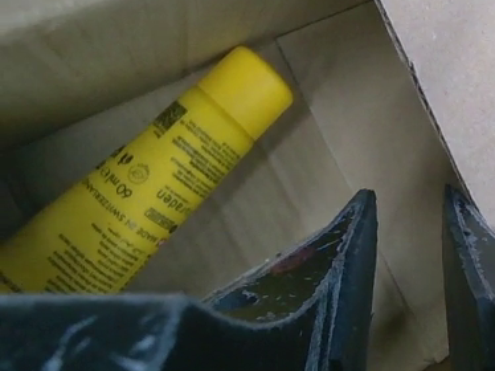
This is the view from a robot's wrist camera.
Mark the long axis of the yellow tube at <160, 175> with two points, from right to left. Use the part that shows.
<269, 66> and <24, 309>
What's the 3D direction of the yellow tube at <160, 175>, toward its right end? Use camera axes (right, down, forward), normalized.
x=0.66, y=-0.75, z=0.07
